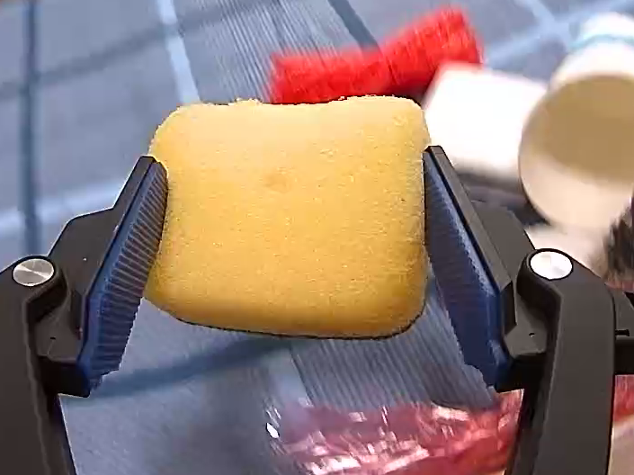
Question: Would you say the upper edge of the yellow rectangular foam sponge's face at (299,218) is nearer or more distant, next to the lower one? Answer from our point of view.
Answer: More distant

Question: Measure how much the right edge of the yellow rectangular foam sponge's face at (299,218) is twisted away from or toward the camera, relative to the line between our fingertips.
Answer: 9 deg toward the camera

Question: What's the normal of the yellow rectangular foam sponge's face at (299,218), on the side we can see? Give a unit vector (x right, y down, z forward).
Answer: x=-0.09, y=-0.31, z=-0.94

